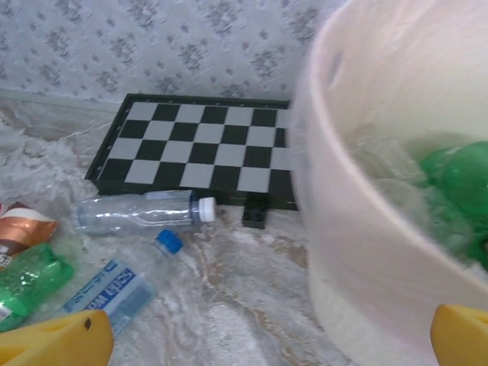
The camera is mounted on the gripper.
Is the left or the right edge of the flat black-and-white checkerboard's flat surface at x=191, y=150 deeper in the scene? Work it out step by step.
Normal (right, down, forward): (-0.09, -0.58, -0.81)
Result: Left.
